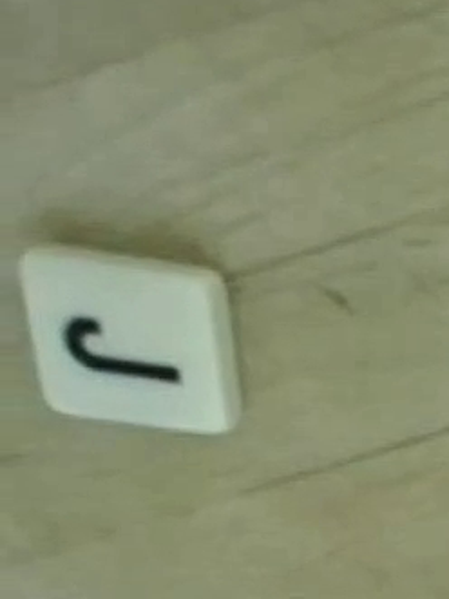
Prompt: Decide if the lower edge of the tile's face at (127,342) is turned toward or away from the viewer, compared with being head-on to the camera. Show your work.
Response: Normal (right, down, forward): (-0.48, 0.30, -0.83)
Result: away from the viewer

